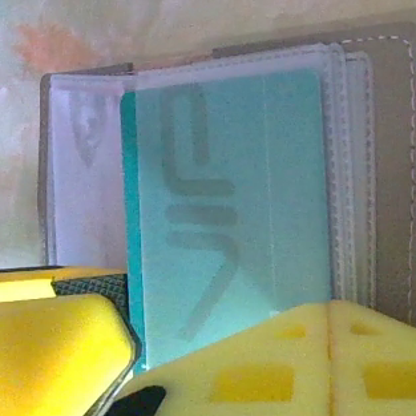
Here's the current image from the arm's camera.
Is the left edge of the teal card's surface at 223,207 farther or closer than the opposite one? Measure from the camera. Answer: Farther.
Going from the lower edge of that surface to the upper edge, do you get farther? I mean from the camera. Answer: No.
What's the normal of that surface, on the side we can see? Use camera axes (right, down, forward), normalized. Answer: (-0.70, 0.13, -0.70)
